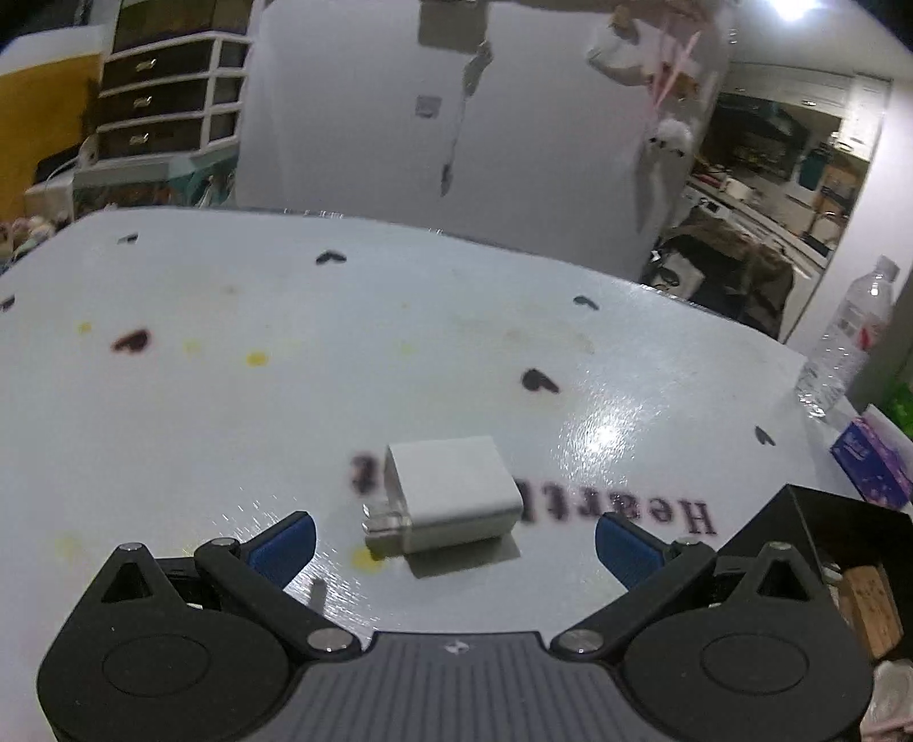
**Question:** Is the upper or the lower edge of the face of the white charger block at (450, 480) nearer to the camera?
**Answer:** lower

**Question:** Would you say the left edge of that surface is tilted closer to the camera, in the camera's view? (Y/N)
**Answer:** Y

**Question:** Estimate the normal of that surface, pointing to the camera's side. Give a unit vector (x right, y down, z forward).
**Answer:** x=0.23, y=-0.77, z=-0.60

